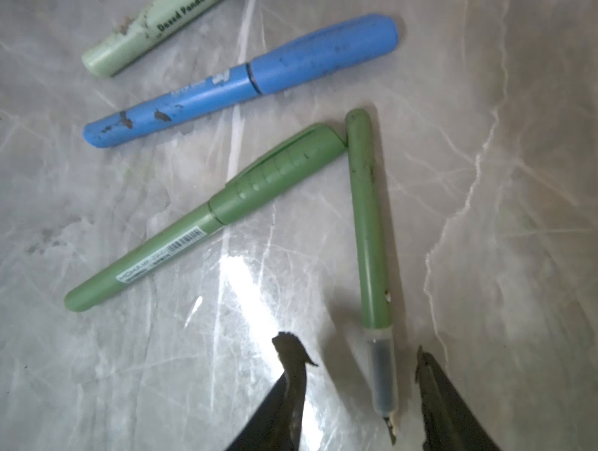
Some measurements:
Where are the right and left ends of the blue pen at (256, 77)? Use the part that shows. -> (396, 24) and (87, 141)
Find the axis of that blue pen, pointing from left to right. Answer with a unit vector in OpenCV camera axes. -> [0.91, -0.27, -0.32]
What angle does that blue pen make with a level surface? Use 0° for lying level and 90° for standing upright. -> 0°
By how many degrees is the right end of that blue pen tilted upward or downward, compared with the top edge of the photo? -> up by 21°
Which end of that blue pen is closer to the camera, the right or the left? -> right
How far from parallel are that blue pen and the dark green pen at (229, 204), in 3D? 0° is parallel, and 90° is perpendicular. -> 14°
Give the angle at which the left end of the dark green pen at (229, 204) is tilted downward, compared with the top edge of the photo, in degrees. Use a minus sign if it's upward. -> 33
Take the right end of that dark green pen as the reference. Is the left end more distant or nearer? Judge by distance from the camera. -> more distant
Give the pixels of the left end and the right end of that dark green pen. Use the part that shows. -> (69, 309) and (338, 132)
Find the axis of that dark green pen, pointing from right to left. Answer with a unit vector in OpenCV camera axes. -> [-0.82, 0.50, 0.28]
